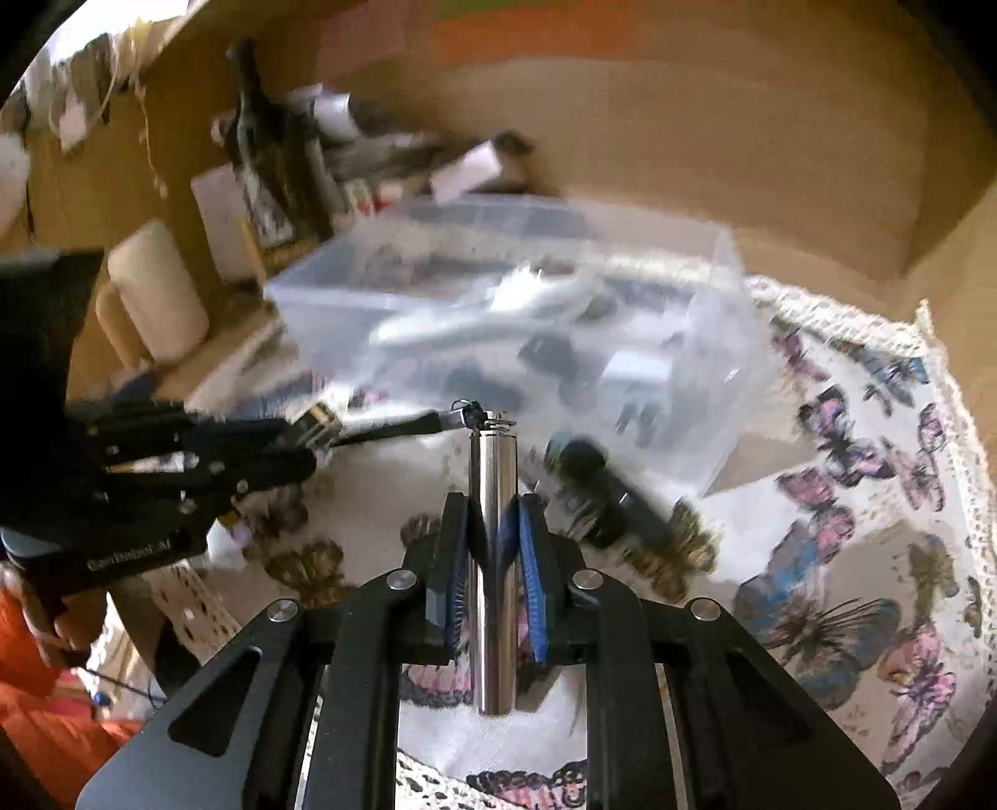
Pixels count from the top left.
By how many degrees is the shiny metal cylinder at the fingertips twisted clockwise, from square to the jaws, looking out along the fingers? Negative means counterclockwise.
-1
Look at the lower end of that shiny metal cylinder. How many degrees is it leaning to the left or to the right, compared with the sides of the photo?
0 deg
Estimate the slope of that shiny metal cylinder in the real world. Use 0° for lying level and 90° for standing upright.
29 deg
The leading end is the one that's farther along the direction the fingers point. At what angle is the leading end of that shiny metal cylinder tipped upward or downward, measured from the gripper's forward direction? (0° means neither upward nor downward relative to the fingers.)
up by 61 deg
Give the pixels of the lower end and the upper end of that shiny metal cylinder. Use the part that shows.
(495, 715) and (493, 424)
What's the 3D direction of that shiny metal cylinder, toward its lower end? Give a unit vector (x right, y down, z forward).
[0.01, 0.96, -0.27]
